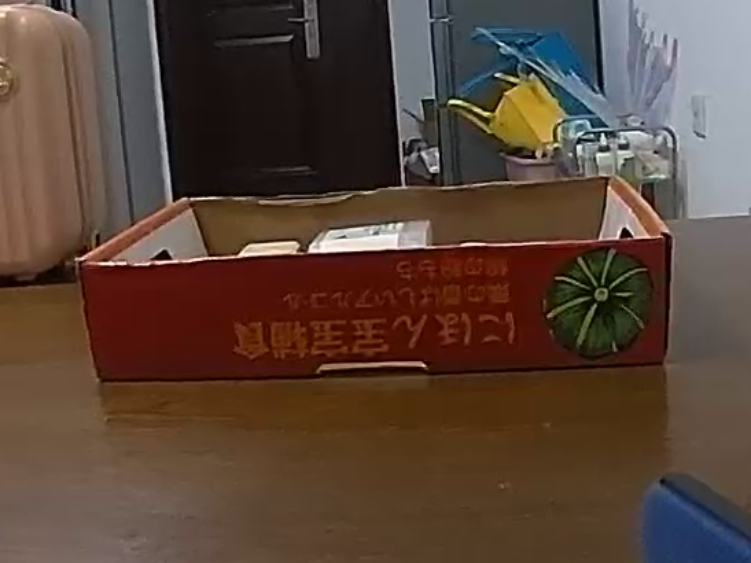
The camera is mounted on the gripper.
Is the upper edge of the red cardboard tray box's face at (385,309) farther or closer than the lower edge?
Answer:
Closer.
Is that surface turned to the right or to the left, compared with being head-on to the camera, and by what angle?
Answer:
5° left.
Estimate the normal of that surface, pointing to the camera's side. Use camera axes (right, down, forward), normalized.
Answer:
[-0.09, 0.28, -0.96]
